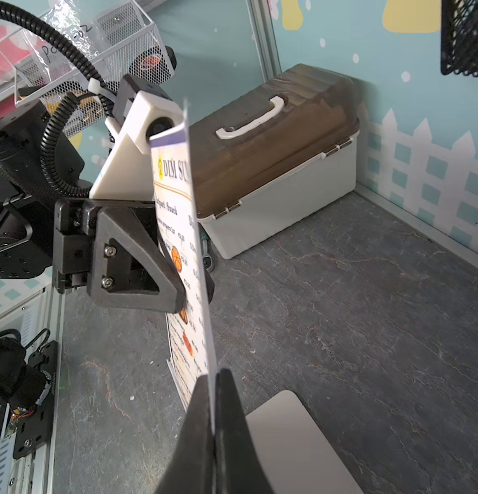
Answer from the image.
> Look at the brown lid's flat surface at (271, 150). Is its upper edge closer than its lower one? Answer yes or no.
Yes.
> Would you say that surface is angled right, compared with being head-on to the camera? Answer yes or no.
Yes.
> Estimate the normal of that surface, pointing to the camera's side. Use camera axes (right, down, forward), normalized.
(0.31, 0.50, -0.81)
